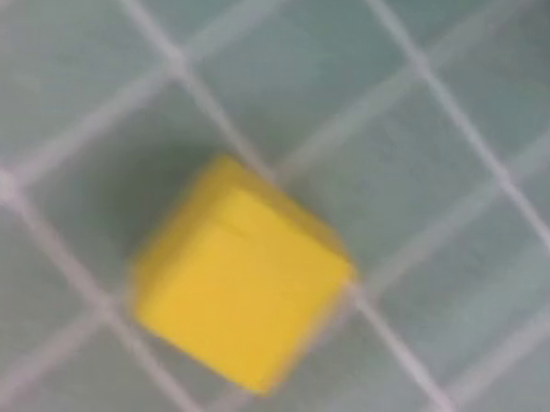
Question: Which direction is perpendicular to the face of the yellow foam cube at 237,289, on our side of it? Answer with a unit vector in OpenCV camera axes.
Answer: (0.14, 0.23, -0.96)

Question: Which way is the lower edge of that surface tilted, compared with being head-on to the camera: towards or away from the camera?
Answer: away from the camera

